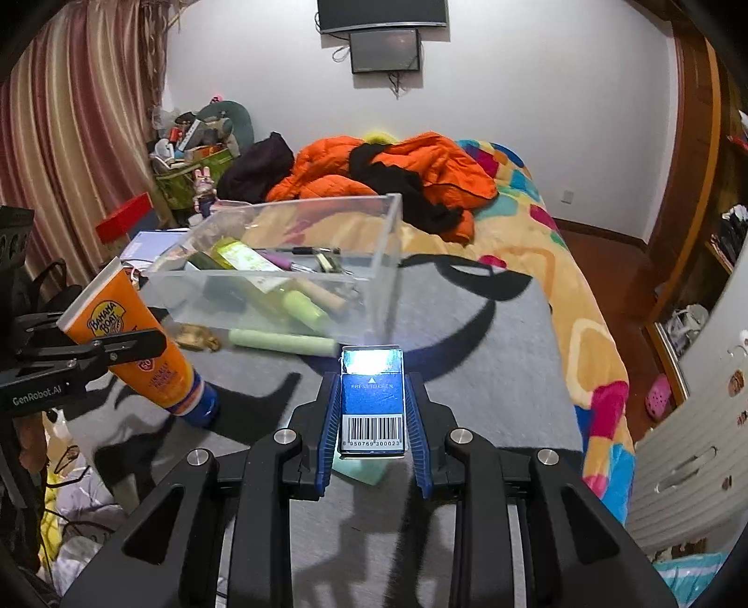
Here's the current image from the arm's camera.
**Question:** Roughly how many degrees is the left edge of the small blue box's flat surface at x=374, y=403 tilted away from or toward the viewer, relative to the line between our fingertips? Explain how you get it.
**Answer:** Normal (right, down, forward): (0.02, -0.56, -0.83)
Line between the fingertips: (1.00, 0.00, 0.02)
Result: 0 deg.

